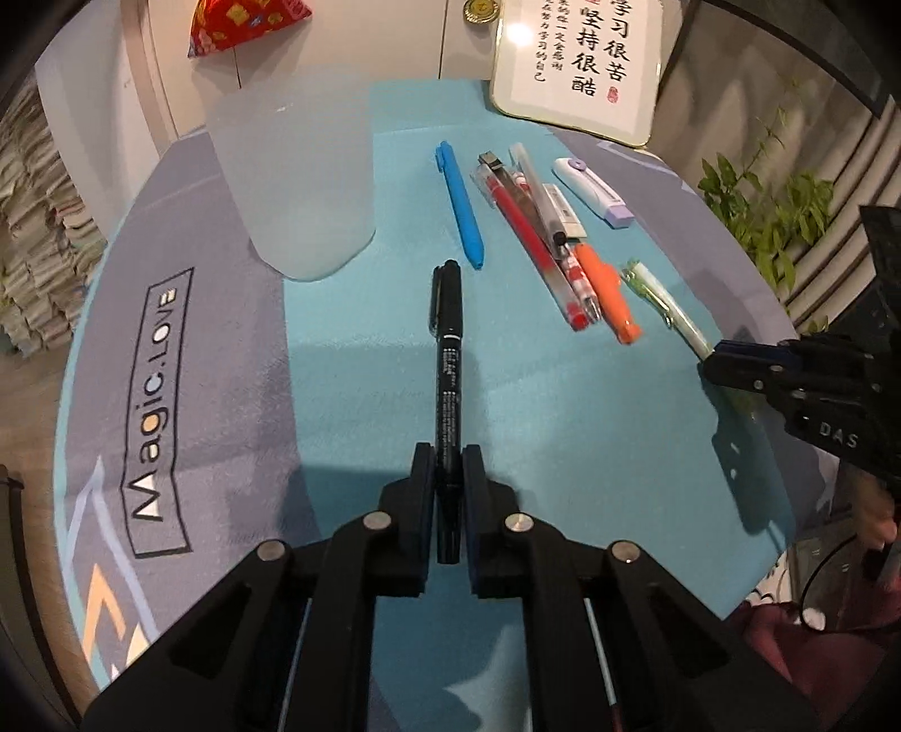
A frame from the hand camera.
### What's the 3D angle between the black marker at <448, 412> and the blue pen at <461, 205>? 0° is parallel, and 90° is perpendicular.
9°

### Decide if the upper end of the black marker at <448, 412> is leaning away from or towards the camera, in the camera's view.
Away

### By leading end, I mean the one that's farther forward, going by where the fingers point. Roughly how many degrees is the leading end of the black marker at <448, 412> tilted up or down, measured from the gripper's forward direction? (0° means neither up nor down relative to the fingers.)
47° up

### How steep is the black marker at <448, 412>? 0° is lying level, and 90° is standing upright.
1°

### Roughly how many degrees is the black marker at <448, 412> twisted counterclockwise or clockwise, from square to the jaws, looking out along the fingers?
1° counterclockwise

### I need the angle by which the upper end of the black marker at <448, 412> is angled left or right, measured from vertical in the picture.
1° left

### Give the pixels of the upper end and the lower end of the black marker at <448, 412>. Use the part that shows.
<447, 259> and <450, 563>

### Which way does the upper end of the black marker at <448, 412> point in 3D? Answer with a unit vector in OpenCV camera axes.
[-0.01, -0.88, 0.47]

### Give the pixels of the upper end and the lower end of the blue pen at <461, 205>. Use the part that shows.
<441, 141> and <479, 270>

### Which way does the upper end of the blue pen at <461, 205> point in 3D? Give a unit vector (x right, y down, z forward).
[-0.15, -0.89, 0.43]

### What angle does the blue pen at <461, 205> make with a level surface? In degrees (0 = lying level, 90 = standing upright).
1°

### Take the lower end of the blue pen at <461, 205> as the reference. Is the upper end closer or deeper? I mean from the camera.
Deeper

